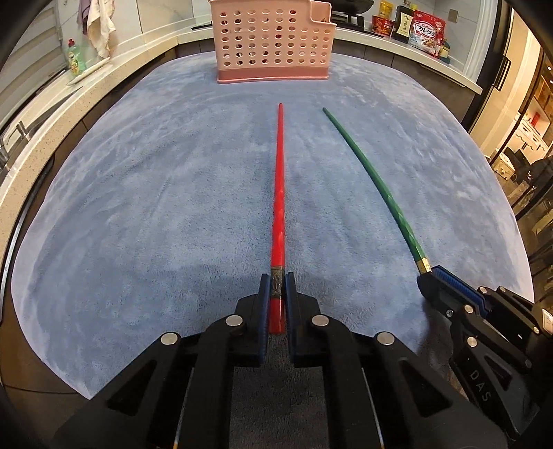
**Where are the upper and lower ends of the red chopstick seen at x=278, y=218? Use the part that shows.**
x=281, y=103 and x=276, y=333

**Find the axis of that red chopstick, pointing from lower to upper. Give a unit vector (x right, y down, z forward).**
[0.02, -0.86, 0.51]

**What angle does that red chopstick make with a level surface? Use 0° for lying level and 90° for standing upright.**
1 degree

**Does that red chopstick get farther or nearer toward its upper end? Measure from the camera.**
Farther

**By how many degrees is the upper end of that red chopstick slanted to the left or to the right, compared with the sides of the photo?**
Right by 1 degree

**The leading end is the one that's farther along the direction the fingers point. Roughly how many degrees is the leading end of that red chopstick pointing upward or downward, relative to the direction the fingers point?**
Up by 44 degrees

